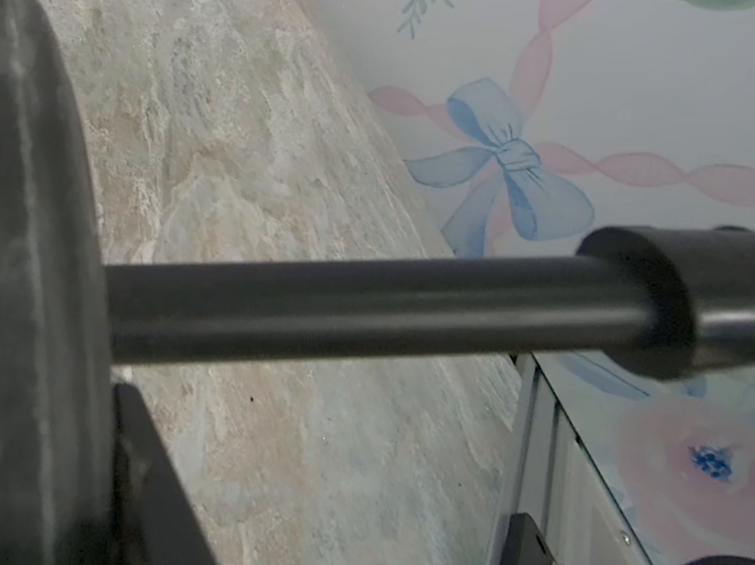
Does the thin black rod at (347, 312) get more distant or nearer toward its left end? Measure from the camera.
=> nearer
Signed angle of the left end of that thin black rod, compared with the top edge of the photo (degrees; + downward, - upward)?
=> 2
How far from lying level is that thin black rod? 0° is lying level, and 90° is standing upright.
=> 35°
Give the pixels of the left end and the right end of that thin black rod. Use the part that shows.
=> (108, 320) and (655, 303)
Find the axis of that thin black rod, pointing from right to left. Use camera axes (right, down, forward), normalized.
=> (-0.85, 0.09, -0.51)
